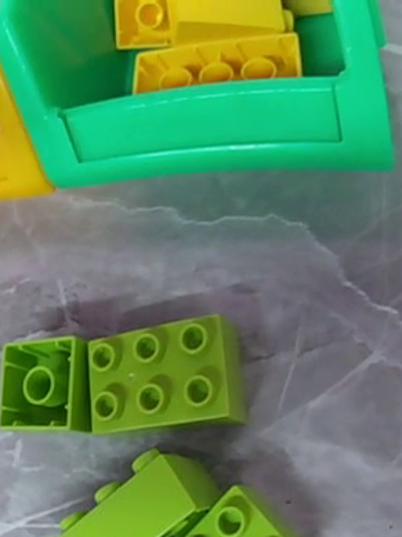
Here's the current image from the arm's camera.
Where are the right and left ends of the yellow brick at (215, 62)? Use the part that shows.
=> (302, 52) and (129, 78)
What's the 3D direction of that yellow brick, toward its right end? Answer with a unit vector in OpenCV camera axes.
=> x=0.94, y=-0.05, z=-0.33
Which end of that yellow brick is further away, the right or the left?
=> Left.
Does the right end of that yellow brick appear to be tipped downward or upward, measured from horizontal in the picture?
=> Up.
